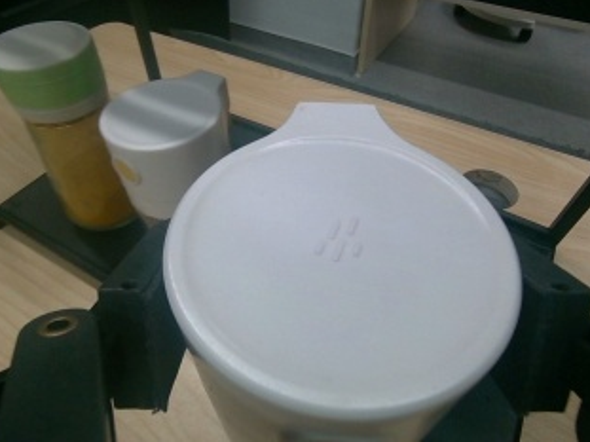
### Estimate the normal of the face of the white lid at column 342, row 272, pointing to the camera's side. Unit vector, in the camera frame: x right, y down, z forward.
(-0.02, -0.68, -0.73)

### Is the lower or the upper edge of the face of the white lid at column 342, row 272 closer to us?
the lower edge

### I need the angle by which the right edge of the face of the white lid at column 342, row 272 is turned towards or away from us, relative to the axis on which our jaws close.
towards us by 2°

